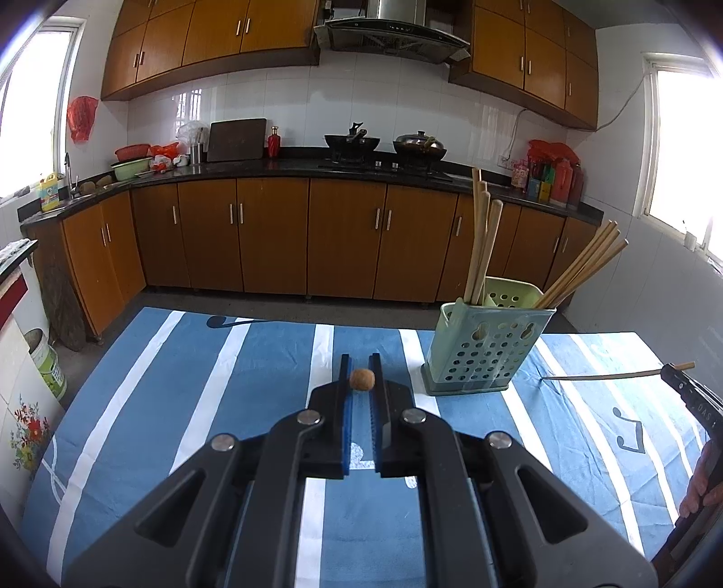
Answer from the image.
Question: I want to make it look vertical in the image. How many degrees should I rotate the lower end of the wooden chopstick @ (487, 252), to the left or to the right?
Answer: turn it to the right by 12 degrees

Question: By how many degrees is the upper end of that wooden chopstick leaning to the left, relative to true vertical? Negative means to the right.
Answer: 3

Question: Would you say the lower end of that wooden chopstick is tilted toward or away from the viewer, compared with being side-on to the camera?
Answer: away from the viewer

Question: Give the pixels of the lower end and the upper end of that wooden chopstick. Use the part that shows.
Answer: (474, 305) and (496, 199)

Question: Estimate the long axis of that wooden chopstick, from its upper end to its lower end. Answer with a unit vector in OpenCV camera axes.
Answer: [0.19, 0.58, 0.80]

